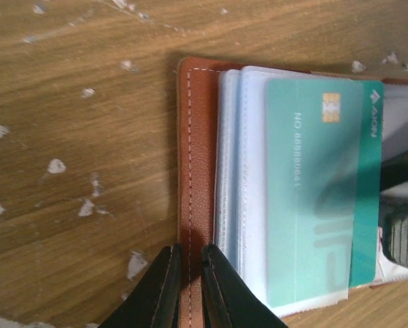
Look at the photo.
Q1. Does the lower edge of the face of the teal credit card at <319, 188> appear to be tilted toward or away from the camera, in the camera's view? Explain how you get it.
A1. Normal (right, down, forward): [0.34, 0.09, -0.94]
Result: away

